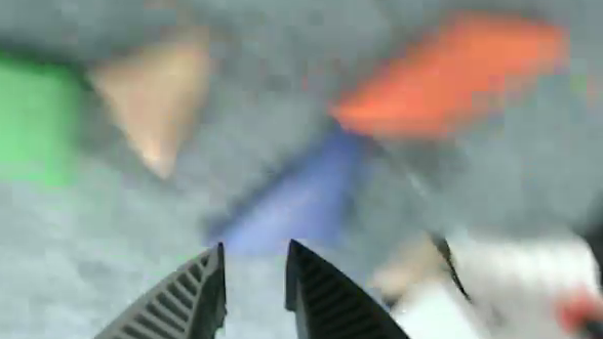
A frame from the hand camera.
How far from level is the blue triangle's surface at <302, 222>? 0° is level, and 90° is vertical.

3°

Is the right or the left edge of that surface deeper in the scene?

right

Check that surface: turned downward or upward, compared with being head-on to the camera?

down

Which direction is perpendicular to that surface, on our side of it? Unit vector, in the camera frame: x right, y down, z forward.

[0.20, 0.53, -0.83]

